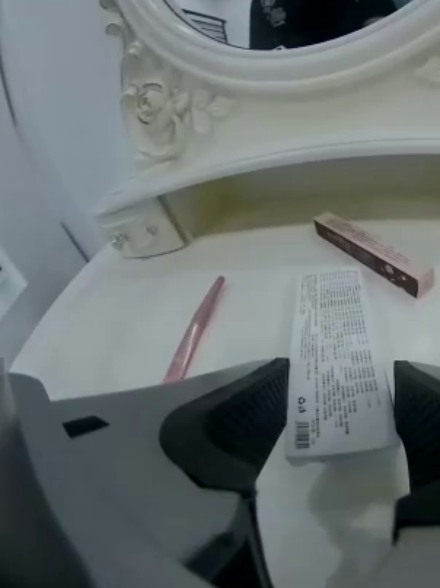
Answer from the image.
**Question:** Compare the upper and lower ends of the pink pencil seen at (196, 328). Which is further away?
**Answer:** Upper.

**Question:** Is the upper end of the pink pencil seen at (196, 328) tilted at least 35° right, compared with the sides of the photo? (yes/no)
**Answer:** No.

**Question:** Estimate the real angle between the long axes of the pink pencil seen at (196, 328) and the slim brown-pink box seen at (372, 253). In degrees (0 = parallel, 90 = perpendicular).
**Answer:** 45°.

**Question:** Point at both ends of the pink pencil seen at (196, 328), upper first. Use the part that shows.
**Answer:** (223, 276) and (171, 385)

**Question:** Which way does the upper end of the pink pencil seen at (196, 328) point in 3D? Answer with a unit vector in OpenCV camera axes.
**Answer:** [0.41, -0.80, 0.43]

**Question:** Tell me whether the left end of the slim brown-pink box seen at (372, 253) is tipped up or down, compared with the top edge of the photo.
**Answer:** Up.

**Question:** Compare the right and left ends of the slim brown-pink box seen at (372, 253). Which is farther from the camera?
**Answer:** Left.

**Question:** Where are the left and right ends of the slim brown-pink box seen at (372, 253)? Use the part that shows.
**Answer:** (315, 217) and (430, 289)

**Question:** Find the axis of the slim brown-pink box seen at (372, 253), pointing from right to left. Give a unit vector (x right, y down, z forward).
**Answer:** [-0.22, -0.57, 0.79]

